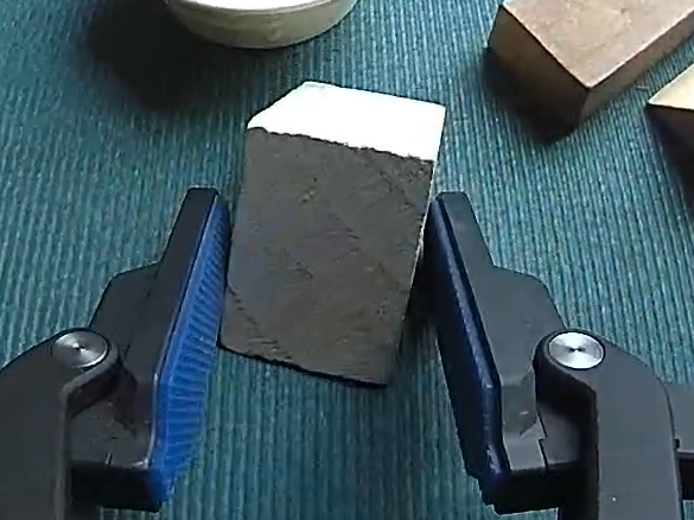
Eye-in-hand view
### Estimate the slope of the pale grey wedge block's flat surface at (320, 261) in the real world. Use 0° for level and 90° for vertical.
47 degrees

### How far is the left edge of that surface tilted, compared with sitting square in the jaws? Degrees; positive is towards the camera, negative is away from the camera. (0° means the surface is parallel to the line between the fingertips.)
-12

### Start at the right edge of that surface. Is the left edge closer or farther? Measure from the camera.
farther

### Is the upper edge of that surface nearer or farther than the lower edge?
nearer

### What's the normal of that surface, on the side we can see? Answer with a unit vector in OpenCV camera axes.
x=-0.17, y=0.41, z=-0.90

